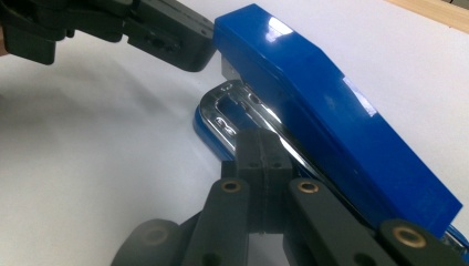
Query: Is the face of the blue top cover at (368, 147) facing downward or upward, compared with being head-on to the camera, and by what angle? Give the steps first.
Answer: Normal (right, down, forward): [0.08, -0.33, -0.94]
Result: Up by 19°.
